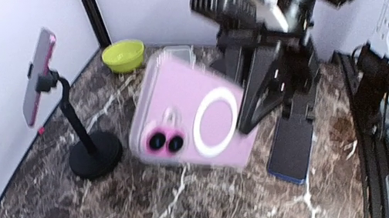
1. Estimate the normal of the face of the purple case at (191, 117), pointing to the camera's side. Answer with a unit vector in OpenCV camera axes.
(0.71, 0.17, -0.69)
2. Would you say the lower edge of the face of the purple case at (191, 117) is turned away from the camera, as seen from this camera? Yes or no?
Yes
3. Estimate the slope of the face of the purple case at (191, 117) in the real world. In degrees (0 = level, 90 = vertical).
73°
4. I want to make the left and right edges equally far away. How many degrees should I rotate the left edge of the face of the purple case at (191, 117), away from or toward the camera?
Turn it 45° away from the camera
